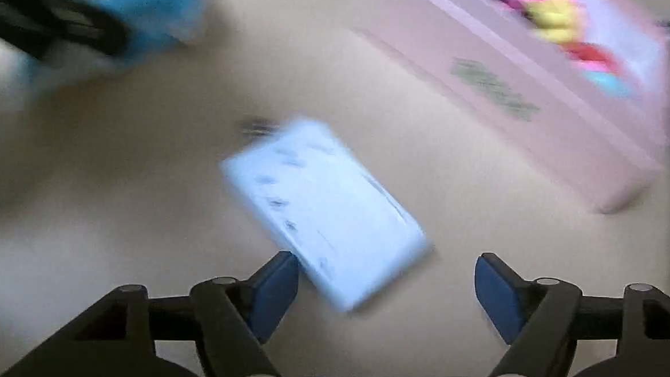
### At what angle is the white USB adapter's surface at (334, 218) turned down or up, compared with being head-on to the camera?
23° up

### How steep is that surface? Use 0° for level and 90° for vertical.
6°

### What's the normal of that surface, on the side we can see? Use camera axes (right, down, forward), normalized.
[0.13, -0.46, -0.88]

